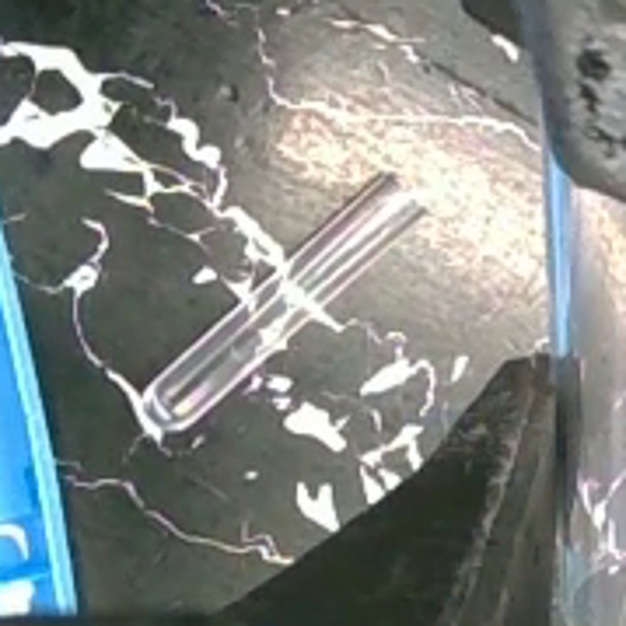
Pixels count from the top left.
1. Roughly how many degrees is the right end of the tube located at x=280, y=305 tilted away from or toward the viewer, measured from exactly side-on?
2 degrees away
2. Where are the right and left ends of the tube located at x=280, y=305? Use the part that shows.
x=405, y=188 and x=149, y=429
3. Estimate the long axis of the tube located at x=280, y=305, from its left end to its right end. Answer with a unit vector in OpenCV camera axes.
[0.72, -0.69, 0.04]
